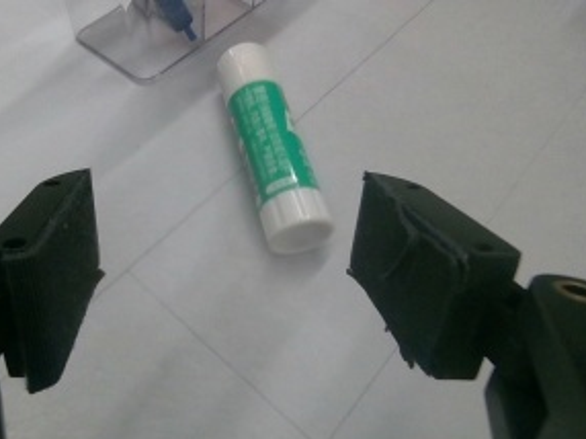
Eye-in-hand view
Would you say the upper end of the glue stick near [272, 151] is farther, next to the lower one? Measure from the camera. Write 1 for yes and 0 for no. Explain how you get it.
Ends: upper [233, 47]; lower [307, 249]
Axis, lower to upper (right, down, forward): (-0.30, -0.83, 0.47)
Result: 1
